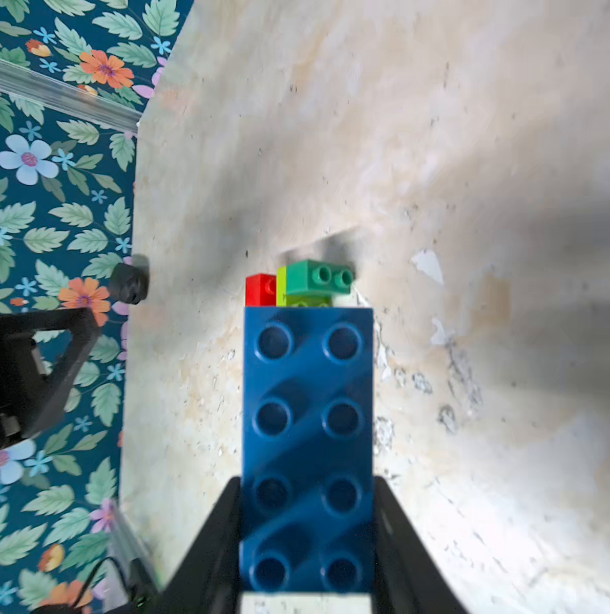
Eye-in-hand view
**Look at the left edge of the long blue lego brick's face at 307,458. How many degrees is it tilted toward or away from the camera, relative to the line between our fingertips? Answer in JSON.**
{"direction": "none", "degrees": 0}

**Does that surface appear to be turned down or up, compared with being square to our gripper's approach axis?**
up

